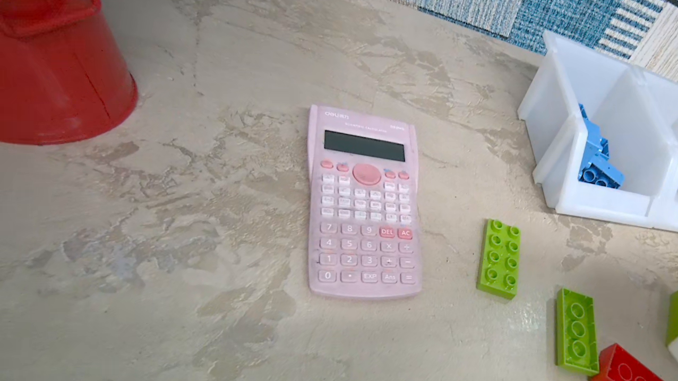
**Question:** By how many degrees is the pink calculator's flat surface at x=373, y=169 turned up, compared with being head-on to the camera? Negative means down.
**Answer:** 41

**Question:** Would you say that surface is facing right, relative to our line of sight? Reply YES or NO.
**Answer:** YES

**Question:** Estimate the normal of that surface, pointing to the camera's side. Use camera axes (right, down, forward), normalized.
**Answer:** (0.07, -0.61, -0.79)

